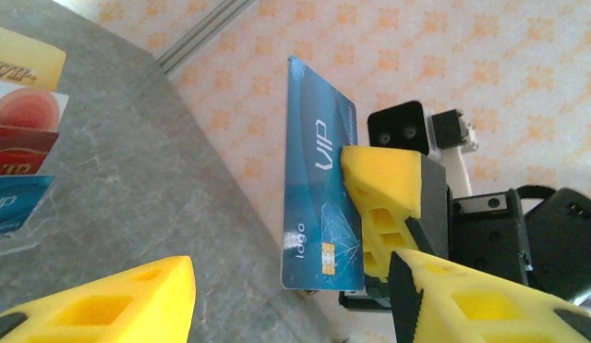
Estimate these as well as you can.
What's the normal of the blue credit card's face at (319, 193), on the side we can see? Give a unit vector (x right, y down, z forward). x=0.77, y=-0.16, z=-0.61
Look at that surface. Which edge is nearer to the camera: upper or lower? lower
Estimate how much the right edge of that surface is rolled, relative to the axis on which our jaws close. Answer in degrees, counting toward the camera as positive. -52
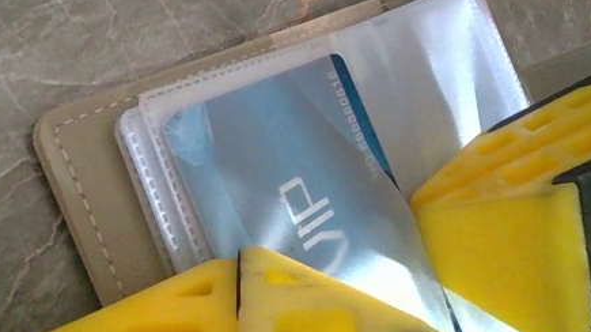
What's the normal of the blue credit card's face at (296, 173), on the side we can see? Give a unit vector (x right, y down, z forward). x=0.60, y=-0.19, z=-0.78
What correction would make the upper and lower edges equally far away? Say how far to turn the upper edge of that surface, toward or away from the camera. turn it 13 degrees toward the camera
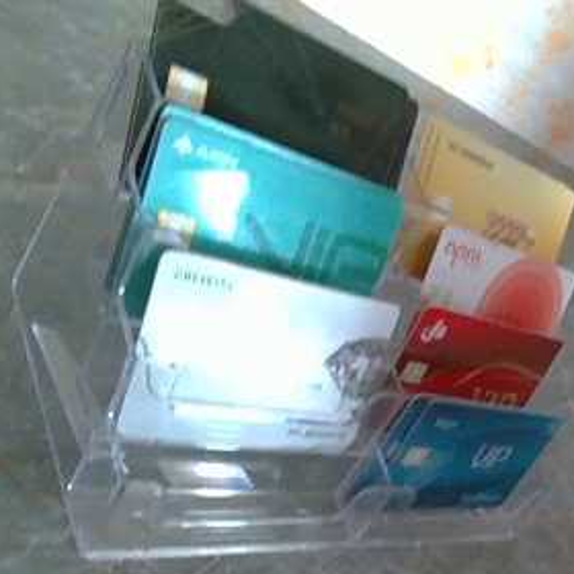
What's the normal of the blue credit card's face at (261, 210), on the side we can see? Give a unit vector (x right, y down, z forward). x=0.48, y=0.32, z=-0.82
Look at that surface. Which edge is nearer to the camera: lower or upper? upper
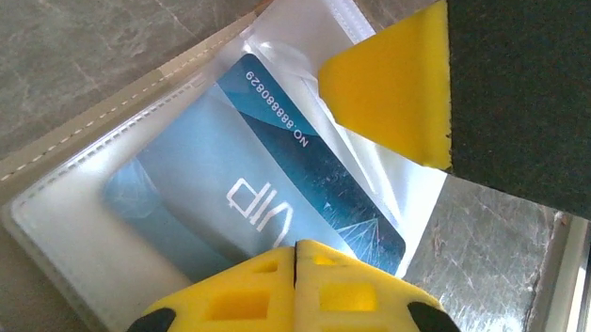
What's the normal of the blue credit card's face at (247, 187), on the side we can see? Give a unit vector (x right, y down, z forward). x=0.55, y=-0.10, z=-0.83
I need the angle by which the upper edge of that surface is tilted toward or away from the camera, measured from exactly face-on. 3 degrees away
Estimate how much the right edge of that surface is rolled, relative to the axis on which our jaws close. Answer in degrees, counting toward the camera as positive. -35
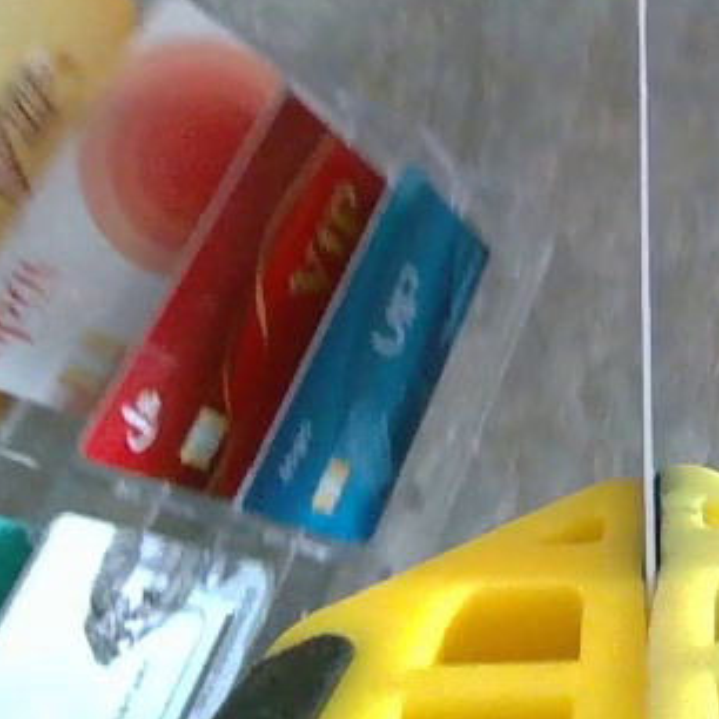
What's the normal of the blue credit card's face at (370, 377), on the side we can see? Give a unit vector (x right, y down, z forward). x=0.78, y=0.24, z=-0.58
